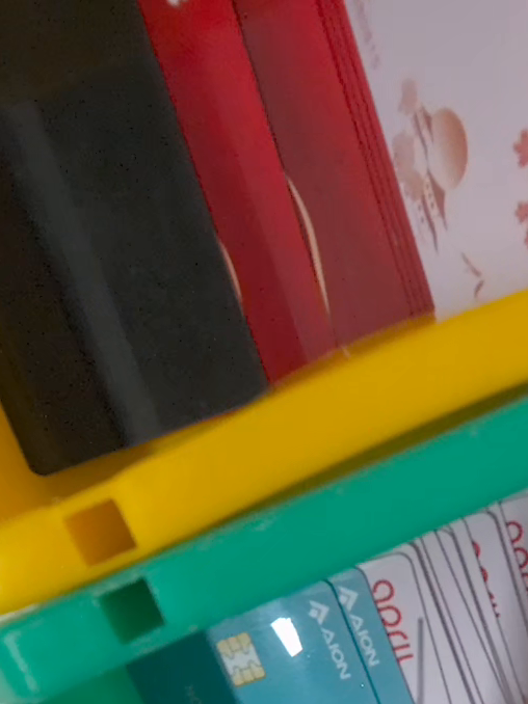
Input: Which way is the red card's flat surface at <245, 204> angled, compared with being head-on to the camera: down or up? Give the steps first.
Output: Normal (right, down, forward): [-0.05, -0.13, -0.99]
Result: up
